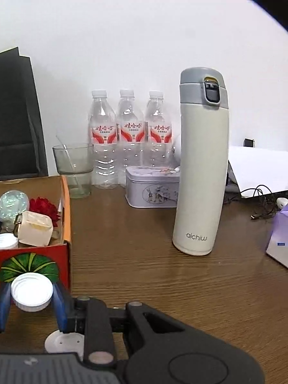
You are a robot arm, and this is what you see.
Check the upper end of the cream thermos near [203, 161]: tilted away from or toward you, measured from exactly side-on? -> toward
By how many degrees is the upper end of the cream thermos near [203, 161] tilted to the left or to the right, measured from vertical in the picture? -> right by 3 degrees
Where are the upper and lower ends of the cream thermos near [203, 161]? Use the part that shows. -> [199, 67] and [190, 255]
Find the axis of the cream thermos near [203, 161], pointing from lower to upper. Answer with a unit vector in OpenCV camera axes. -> x=0.04, y=-0.94, z=-0.34
